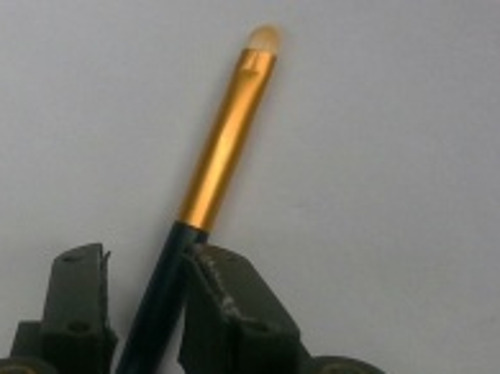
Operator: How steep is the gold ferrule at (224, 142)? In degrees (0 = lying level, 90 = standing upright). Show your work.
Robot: Ends: lower (191, 226); upper (261, 49)
Axis, upper to lower (right, down, forward): x=-0.34, y=0.91, z=-0.22
Up: x=0.12, y=-0.15, z=-0.98
Result: 3 degrees
